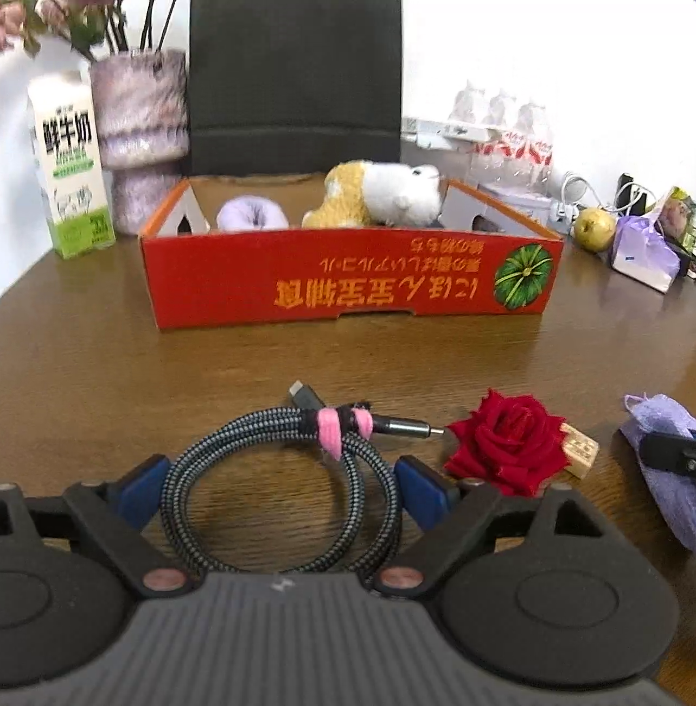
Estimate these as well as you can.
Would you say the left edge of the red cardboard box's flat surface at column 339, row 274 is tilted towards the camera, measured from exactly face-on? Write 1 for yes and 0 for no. 1
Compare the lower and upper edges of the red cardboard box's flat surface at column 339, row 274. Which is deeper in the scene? the lower edge
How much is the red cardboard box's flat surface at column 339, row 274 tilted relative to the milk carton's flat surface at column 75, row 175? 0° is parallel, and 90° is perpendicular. 36 degrees
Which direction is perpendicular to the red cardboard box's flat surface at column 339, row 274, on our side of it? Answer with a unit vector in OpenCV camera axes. x=0.22, y=0.60, z=-0.77
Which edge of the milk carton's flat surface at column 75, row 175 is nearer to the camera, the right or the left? the left edge
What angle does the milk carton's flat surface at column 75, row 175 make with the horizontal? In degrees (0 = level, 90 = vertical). 89 degrees
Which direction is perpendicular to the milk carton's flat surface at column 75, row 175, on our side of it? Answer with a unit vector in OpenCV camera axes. x=0.75, y=0.41, z=-0.52
